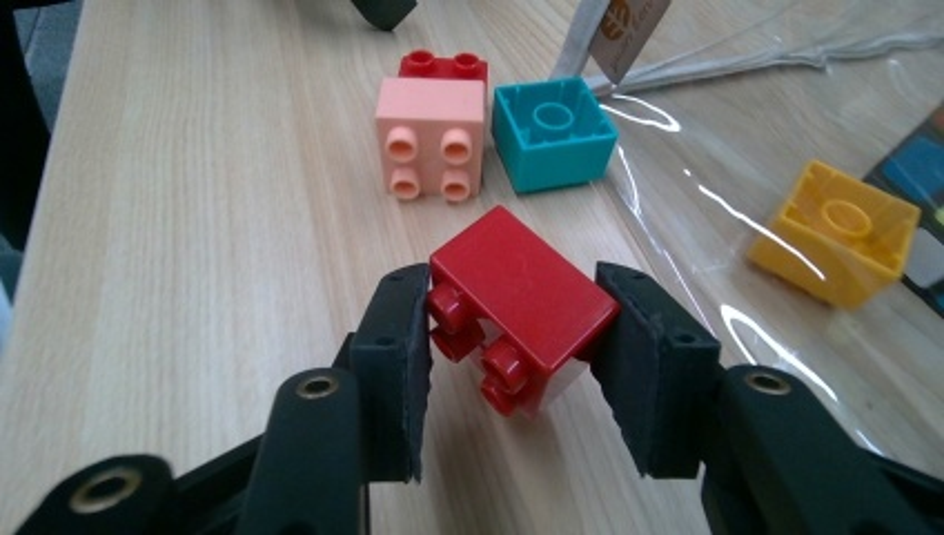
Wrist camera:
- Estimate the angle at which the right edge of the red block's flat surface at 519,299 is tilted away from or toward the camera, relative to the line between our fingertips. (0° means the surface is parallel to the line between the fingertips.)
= 0 deg
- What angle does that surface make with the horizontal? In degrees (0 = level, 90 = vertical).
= 5 deg
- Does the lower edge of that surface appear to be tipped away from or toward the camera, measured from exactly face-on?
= Toward
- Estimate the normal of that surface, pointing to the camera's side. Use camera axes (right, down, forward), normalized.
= x=0.00, y=-0.51, z=-0.86
